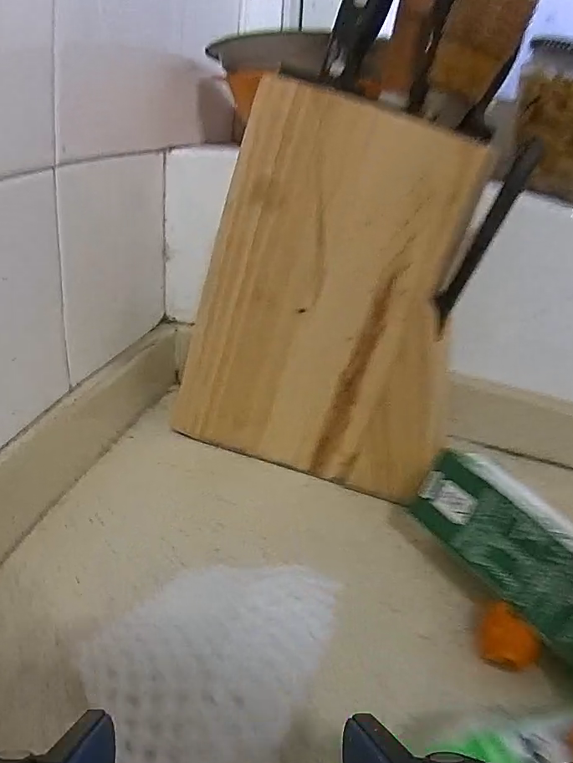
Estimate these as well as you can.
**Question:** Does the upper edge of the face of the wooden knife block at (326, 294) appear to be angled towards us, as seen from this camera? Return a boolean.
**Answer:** true

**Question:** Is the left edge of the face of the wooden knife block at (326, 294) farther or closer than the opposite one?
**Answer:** farther

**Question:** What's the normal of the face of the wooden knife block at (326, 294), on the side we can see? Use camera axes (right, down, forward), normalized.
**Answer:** [-0.37, 0.34, -0.86]

